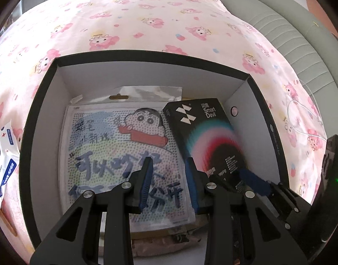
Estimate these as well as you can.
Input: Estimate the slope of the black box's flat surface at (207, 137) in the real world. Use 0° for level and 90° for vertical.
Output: 7°
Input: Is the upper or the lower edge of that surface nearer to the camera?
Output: Lower
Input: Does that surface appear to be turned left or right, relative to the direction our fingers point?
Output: Right
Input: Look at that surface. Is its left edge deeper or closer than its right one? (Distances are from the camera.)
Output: Closer
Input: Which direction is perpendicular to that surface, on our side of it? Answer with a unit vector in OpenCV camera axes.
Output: (0.34, -0.33, -0.88)
